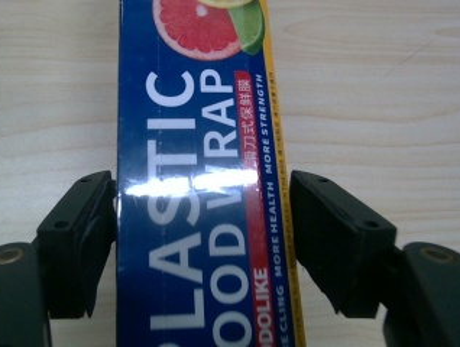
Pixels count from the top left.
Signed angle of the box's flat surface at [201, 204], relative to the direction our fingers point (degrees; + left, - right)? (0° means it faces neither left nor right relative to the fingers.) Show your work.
Normal (right, down, forward): x=0.25, y=-0.25, z=-0.94
Fingers: x=-0.18, y=-0.32, z=0.93
Result: -4
